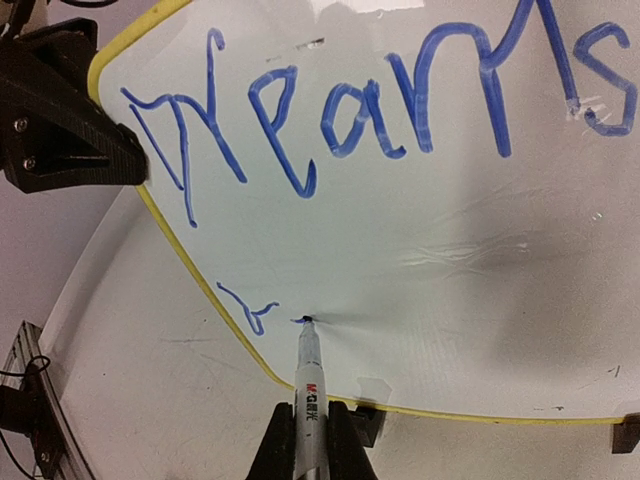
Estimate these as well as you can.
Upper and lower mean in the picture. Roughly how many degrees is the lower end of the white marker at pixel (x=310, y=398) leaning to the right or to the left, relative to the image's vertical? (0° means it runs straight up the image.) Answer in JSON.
{"direction": "right", "degrees": 2}
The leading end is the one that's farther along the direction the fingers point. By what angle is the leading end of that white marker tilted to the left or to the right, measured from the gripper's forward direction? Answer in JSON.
{"direction": "left", "degrees": 1}
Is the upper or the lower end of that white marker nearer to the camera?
the lower end
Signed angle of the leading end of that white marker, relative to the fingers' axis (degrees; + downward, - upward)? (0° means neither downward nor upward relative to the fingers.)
6
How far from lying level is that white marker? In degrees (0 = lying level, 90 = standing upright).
32°
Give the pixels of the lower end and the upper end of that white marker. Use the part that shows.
(x=313, y=479) and (x=308, y=317)
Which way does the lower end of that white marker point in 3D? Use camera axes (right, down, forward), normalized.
x=0.04, y=0.34, z=-0.94
